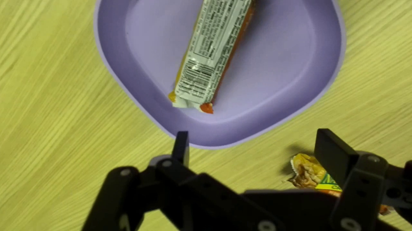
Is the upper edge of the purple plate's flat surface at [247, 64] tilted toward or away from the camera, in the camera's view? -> Toward the camera
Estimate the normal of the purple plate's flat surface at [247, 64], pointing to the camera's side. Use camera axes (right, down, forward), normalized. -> (-0.12, 0.46, -0.88)
